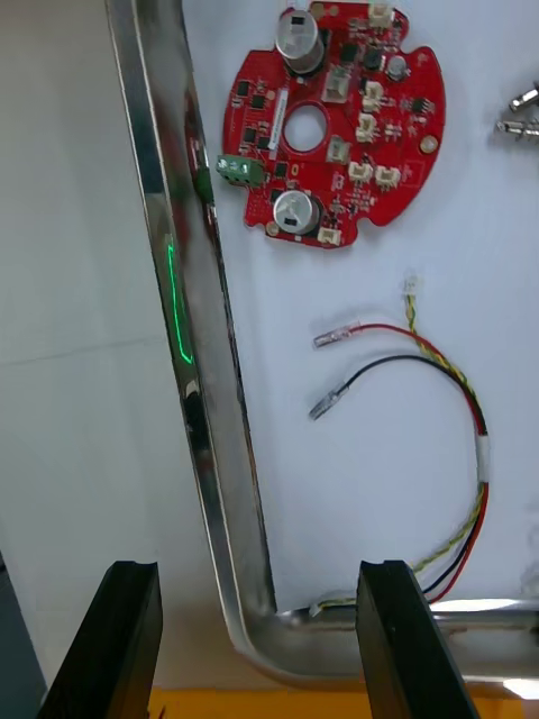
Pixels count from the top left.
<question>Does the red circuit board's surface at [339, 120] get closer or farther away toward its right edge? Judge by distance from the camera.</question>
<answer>closer</answer>
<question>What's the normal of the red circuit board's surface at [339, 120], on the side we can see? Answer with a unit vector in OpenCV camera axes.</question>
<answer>[-0.33, 0.20, -0.92]</answer>
